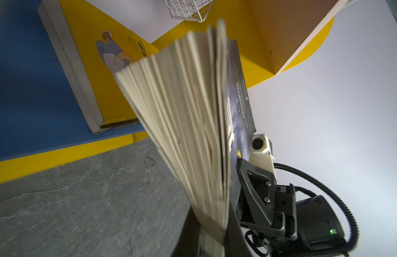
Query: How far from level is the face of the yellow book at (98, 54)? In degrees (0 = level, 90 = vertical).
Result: 6 degrees
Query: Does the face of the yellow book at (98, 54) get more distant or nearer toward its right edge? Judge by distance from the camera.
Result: More distant
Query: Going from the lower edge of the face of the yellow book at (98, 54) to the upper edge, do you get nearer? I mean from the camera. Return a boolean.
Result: False
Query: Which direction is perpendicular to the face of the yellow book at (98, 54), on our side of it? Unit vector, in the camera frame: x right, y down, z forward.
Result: (0.90, -0.27, -0.34)
